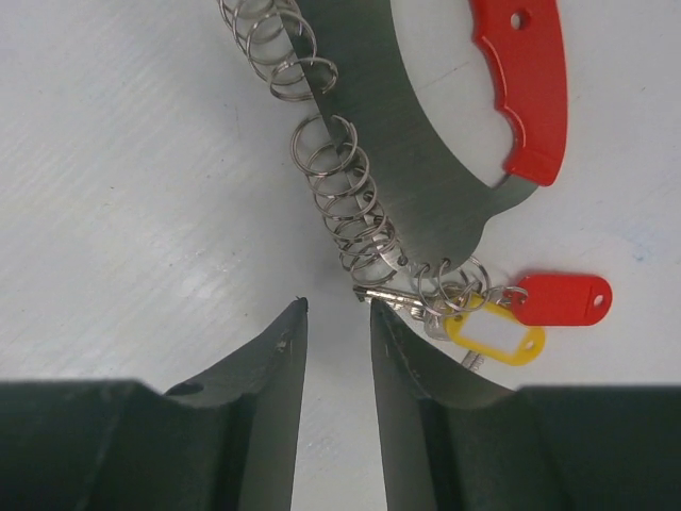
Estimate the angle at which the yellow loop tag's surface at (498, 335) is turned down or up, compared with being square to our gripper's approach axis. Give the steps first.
Normal (right, down, forward): x=0.13, y=0.25, z=-0.96
Fingers: x=0.00, y=-0.76, z=0.65
Result: 35° up.
